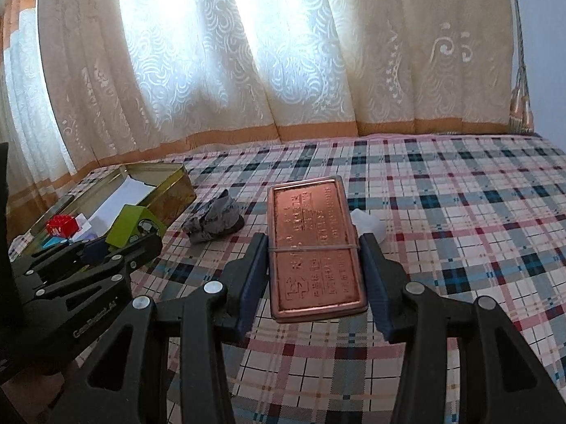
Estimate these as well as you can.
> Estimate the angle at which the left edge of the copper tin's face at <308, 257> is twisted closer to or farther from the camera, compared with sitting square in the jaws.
Farther from the camera by 8 degrees
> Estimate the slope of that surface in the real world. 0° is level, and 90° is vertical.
18 degrees
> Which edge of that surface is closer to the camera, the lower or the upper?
The lower edge
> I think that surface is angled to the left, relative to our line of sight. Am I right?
Yes
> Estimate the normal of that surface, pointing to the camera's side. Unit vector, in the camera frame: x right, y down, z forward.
[-0.23, -0.55, -0.80]
